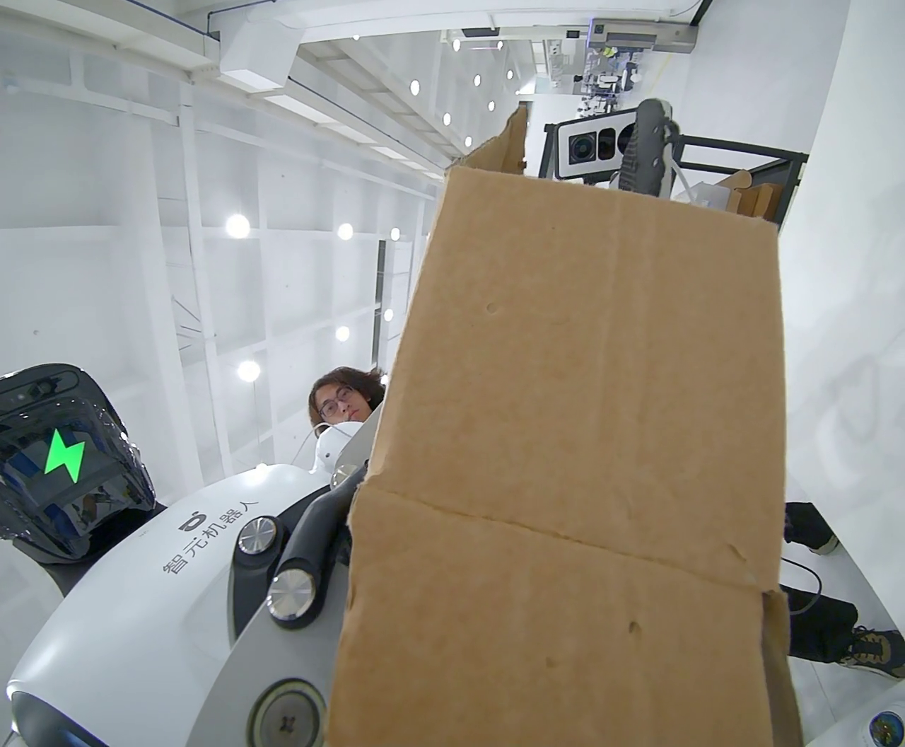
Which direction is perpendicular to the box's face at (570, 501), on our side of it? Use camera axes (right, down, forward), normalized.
x=-0.03, y=-0.29, z=-0.96
